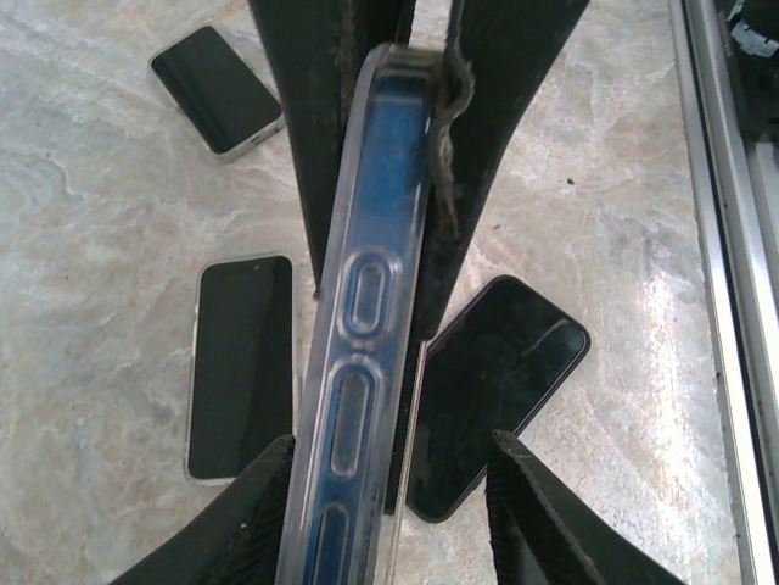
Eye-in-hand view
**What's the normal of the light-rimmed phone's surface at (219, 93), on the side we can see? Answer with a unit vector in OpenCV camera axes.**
x=-0.14, y=-0.36, z=-0.92

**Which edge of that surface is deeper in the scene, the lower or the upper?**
upper

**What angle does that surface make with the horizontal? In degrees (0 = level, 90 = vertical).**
1°

